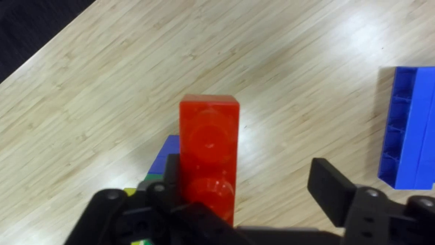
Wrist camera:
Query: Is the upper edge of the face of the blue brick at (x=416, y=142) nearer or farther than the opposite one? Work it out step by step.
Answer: Normal (right, down, forward): [0.01, 0.26, -0.97]
Result: Nearer.
